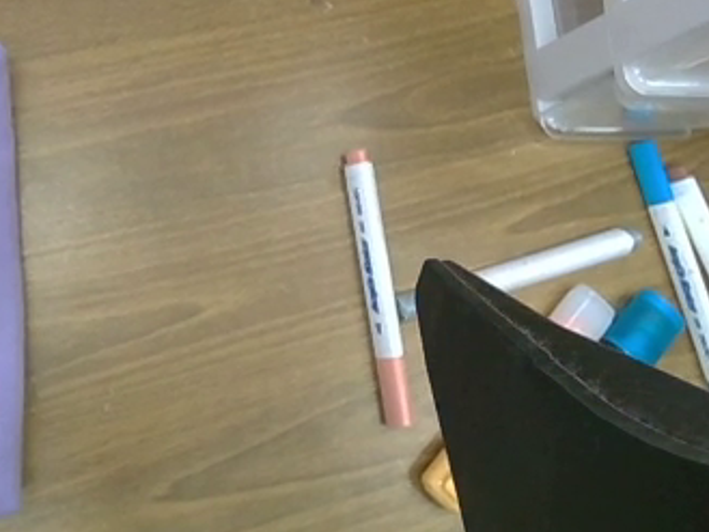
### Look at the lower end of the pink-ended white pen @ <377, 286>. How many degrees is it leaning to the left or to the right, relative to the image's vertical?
9° right

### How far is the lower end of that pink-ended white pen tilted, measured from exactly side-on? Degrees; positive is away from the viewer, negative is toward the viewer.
2

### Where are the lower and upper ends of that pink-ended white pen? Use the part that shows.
<400, 427> and <356, 151>

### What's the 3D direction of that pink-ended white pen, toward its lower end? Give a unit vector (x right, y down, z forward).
[0.15, 0.99, 0.01]

